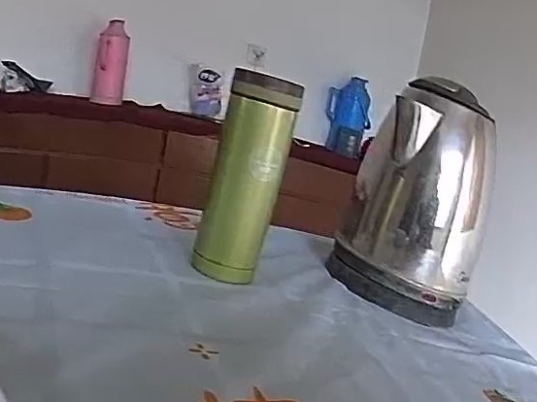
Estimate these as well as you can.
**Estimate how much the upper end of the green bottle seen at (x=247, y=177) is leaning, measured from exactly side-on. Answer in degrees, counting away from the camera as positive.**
-7

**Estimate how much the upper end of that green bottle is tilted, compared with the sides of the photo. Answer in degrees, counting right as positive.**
16

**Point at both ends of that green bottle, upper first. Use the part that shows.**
(x=274, y=76) and (x=216, y=279)

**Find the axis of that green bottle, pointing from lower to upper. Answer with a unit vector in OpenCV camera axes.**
x=0.31, y=-0.94, z=-0.15

